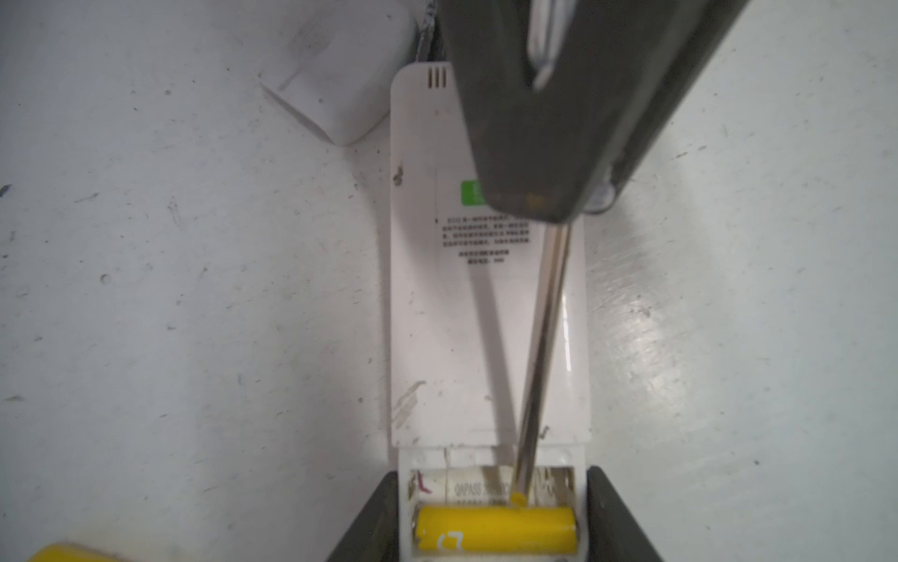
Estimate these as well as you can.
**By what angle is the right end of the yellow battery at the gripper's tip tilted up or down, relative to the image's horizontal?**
0 degrees

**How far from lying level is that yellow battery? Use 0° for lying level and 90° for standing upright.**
1 degree

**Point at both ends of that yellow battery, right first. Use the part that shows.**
(576, 527) and (414, 528)

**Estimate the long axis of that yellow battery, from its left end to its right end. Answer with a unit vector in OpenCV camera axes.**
[0.99, -0.02, -0.11]

